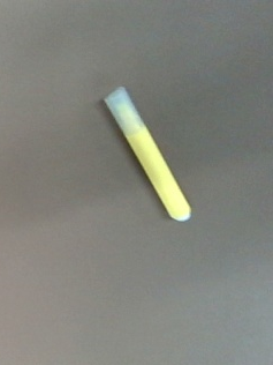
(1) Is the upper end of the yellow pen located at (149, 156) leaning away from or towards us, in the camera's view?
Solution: Towards
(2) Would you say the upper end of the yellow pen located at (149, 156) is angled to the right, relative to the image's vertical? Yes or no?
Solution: No
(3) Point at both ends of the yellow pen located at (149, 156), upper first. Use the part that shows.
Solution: (112, 92) and (186, 220)
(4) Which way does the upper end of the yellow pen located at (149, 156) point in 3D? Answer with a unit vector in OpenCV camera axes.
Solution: [-0.44, -0.76, -0.48]
